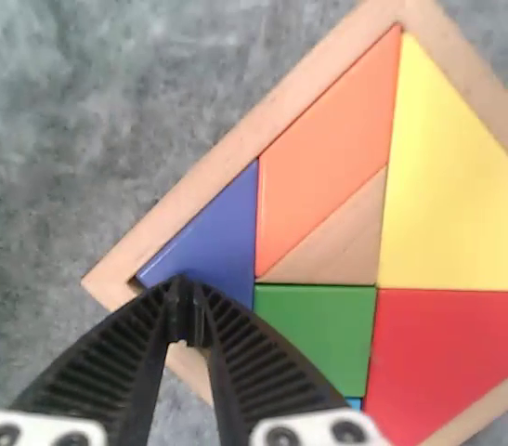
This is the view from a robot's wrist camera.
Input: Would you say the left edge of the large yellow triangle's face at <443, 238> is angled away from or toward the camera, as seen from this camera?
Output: Toward
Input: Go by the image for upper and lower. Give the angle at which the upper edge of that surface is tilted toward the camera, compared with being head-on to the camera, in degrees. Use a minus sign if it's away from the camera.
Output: 13
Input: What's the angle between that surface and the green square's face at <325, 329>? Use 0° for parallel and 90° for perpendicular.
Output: 4°
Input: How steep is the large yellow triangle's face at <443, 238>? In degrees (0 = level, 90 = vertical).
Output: 4°
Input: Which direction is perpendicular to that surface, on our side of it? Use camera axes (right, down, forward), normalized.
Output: [0.08, 0.18, -0.98]
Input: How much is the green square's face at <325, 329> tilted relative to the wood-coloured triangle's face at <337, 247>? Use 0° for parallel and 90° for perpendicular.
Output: 1°
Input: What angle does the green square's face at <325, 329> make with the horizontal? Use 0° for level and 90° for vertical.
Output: 3°
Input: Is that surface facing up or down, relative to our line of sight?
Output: Down
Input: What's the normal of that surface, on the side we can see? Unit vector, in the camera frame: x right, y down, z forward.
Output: [0.05, 0.24, -0.97]
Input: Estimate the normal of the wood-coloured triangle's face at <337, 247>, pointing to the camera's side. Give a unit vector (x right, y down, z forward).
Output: [0.06, 0.22, -0.97]
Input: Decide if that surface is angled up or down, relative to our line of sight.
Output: Down
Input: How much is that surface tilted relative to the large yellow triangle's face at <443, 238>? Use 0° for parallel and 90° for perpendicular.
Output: 3°
